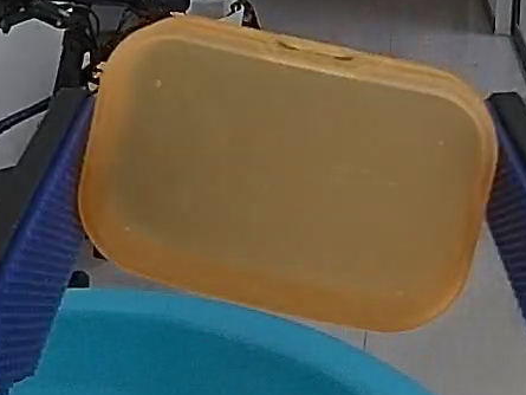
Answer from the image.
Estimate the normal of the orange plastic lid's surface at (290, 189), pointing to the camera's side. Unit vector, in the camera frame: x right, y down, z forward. (-0.15, 0.19, -0.97)
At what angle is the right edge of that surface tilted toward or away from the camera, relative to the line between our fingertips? 7° toward
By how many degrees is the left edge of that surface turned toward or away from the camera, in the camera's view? 6° away
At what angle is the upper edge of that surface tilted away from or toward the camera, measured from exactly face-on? 10° toward
